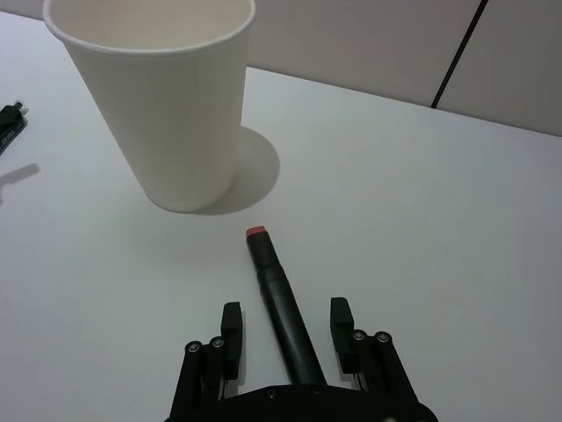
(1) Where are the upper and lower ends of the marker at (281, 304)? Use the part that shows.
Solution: (254, 227) and (310, 389)
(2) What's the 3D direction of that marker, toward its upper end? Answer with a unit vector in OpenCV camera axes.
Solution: x=-0.30, y=-0.71, z=0.63
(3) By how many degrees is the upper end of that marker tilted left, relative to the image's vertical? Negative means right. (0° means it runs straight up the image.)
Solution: 19
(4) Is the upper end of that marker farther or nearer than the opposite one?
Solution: farther
